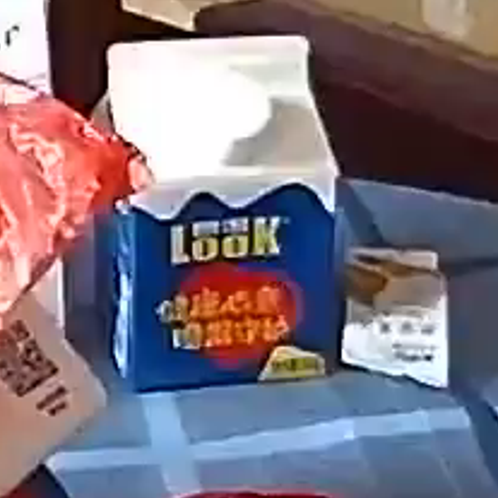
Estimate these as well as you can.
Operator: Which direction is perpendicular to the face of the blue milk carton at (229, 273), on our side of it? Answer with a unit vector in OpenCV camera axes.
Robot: x=0.29, y=0.35, z=-0.89
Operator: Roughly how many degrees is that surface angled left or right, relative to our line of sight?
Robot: 17 degrees right.
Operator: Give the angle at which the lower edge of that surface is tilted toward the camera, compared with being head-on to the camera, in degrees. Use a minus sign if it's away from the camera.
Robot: -22
